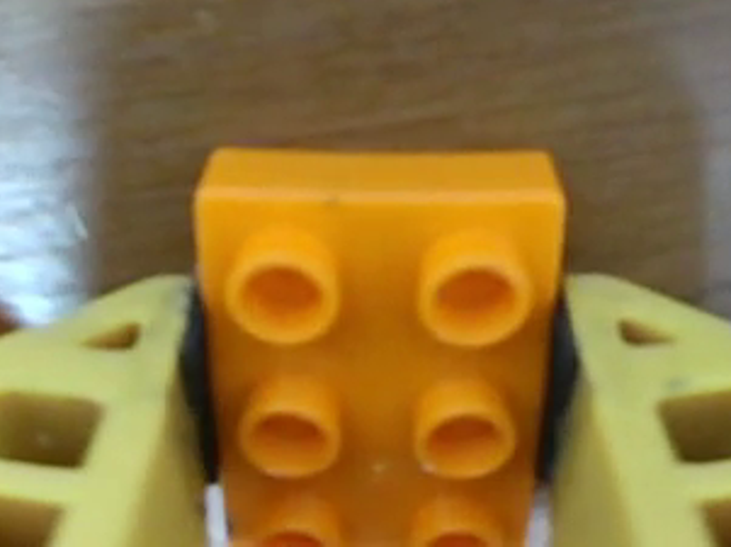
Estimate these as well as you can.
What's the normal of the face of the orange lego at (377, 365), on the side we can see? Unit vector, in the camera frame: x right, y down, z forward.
(0.00, 0.41, -0.91)
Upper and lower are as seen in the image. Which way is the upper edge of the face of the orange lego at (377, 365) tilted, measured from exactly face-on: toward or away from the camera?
toward
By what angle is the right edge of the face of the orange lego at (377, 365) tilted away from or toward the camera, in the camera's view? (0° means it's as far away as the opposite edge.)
1 degree away
